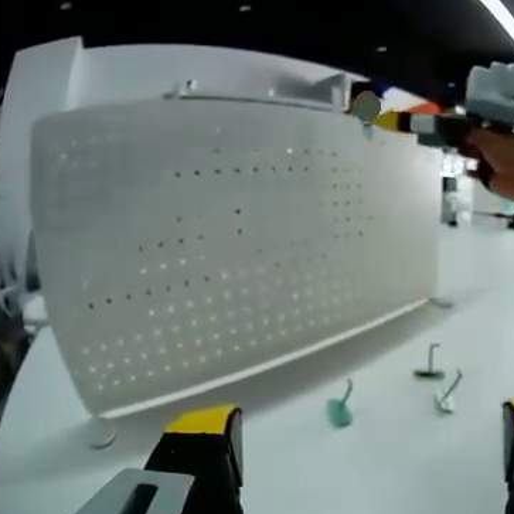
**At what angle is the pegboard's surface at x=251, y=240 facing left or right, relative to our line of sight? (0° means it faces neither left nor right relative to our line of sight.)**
right by 22°

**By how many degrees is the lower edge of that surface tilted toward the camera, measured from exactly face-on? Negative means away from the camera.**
-7

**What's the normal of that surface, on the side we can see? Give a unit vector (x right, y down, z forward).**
(0.40, 0.16, -0.90)

